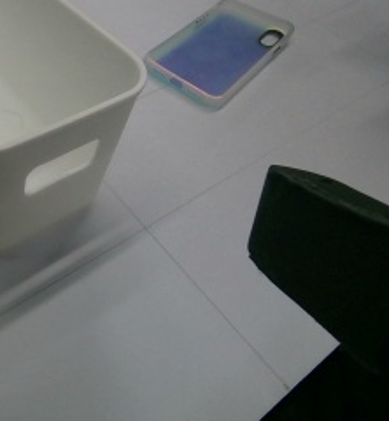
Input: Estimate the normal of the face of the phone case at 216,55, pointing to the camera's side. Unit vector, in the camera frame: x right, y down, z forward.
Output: x=0.36, y=-0.55, z=-0.76
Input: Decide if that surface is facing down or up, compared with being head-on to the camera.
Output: up
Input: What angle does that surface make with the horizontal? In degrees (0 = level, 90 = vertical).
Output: 0 degrees
